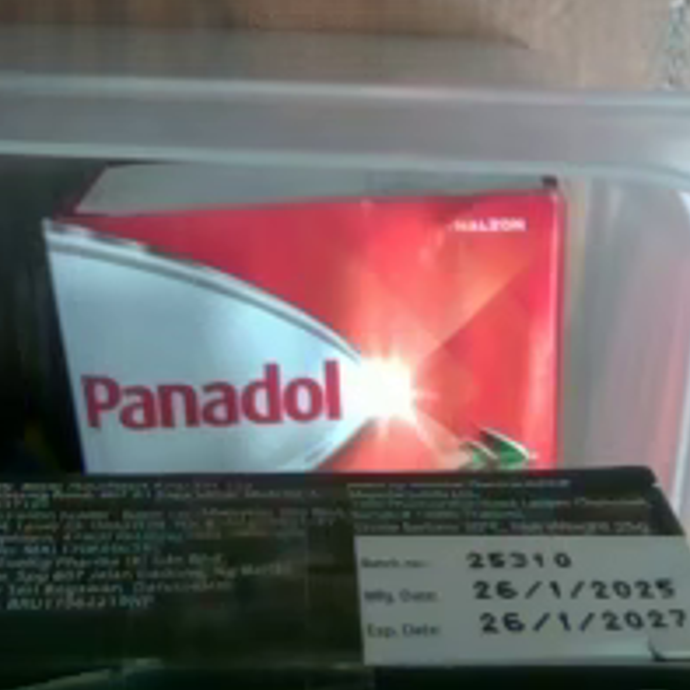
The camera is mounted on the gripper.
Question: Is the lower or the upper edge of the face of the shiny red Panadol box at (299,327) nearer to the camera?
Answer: the upper edge

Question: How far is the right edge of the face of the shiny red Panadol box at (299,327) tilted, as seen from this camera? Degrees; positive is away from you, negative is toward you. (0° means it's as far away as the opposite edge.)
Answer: -2

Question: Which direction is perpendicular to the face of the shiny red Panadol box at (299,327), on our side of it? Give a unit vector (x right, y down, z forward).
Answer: x=0.01, y=0.32, z=-0.95

